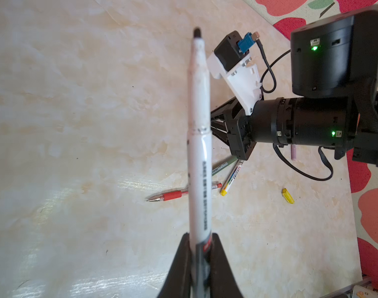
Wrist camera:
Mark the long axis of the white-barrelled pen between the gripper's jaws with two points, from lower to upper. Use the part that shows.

<200, 297> and <198, 27>

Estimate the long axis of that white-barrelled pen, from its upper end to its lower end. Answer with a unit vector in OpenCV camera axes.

[0.02, 0.97, 0.23]

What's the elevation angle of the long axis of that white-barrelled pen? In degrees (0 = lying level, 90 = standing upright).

21°

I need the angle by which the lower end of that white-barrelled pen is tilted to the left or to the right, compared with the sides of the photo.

0°

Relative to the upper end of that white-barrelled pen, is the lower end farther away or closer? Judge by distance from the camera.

farther away

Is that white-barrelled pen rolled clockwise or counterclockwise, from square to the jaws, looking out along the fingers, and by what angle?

0°

